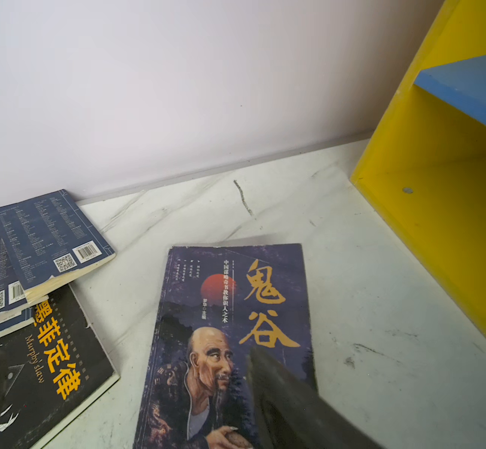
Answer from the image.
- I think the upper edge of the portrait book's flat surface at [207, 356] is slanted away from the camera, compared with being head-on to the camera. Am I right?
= yep
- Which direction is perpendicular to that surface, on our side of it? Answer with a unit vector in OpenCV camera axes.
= (0.02, -0.62, -0.78)
